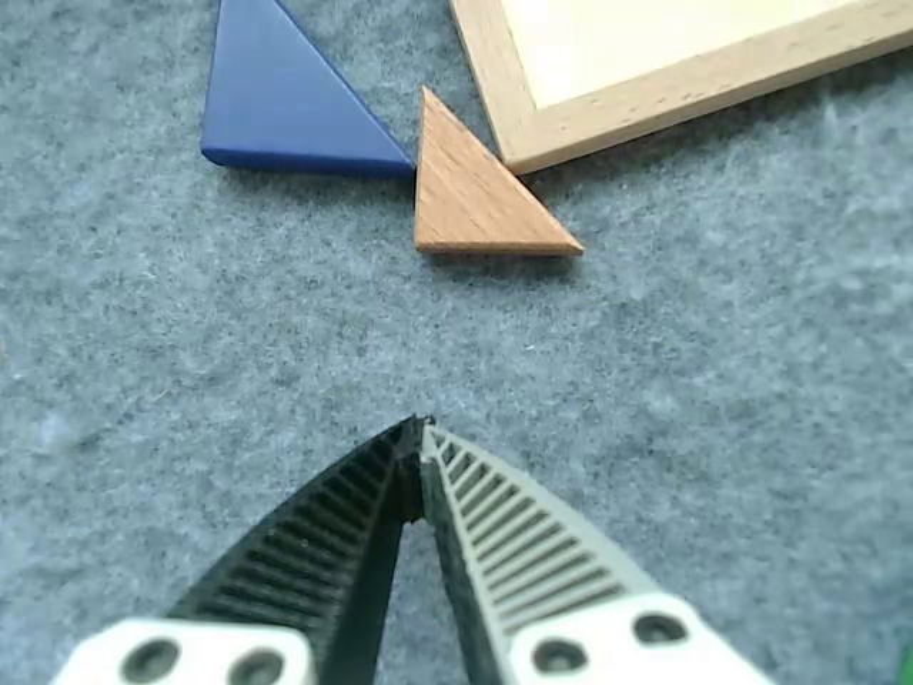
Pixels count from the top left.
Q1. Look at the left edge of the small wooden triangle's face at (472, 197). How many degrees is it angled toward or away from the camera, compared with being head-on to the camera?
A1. Away by 7 degrees.

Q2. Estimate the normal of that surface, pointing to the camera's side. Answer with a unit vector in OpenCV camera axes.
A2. (-0.14, -0.06, -0.99)

